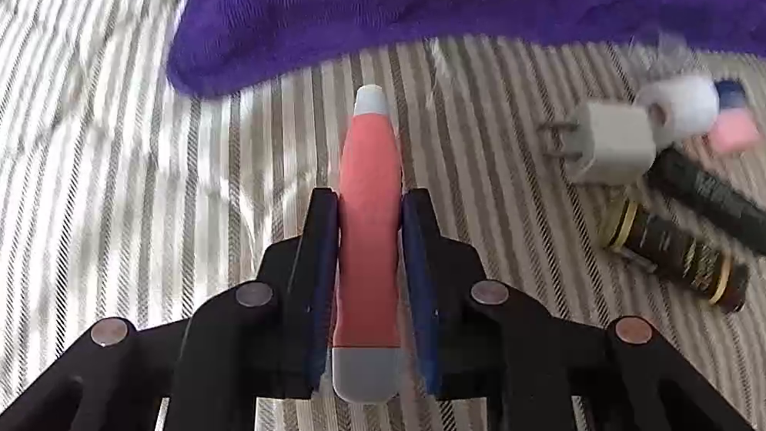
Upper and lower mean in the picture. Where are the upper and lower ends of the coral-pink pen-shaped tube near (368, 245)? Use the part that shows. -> (373, 85) and (363, 403)
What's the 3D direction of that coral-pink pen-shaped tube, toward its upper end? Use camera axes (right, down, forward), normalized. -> x=0.02, y=-0.96, z=0.26
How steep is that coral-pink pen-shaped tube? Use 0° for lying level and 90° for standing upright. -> 3 degrees
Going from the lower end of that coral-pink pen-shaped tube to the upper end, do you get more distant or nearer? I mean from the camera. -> more distant
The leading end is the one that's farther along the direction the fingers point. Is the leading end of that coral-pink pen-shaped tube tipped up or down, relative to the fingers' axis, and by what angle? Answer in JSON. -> {"direction": "up", "degrees": 43}
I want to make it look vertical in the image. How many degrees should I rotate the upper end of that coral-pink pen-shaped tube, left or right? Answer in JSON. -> {"turn": "left", "degrees": 2}
